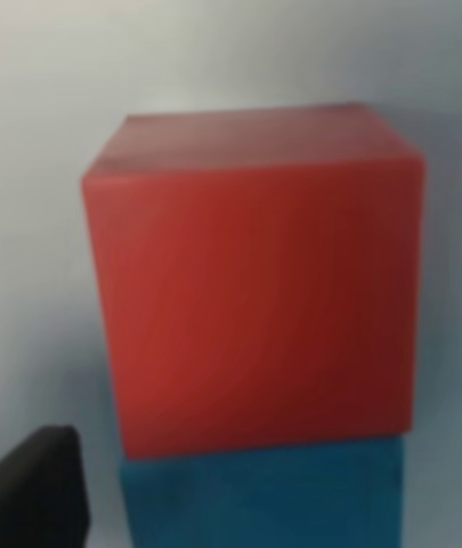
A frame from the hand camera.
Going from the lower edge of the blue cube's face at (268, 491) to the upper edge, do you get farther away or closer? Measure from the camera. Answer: closer
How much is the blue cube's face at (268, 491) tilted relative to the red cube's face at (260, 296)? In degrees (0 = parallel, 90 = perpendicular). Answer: 1°
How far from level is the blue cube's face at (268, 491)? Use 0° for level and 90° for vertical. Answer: 3°
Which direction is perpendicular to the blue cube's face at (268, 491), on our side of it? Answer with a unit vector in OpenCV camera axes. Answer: [0.03, 0.36, -0.93]
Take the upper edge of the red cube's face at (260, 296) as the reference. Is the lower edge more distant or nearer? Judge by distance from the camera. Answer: more distant
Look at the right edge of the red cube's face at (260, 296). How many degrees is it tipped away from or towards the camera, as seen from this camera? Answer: 6° away from the camera
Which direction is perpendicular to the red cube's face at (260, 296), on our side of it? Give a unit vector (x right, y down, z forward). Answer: [0.05, 0.36, -0.93]
